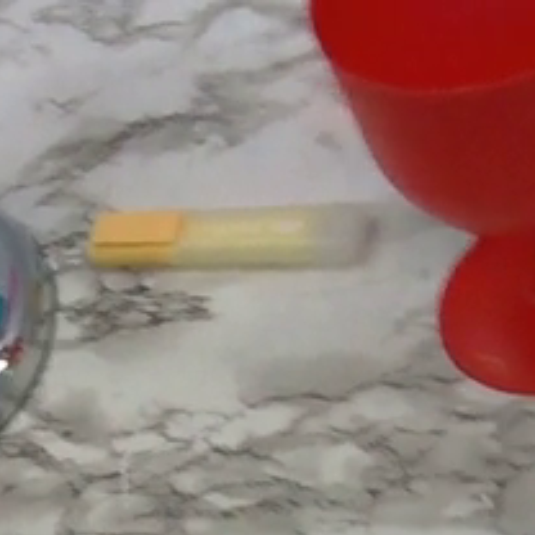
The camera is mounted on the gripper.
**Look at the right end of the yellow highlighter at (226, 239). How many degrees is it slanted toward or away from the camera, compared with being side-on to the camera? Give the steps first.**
Ends: right (374, 234); left (89, 243)
Axis, left to right (right, down, forward): x=0.96, y=0.03, z=-0.28
Result: 19° toward the camera.

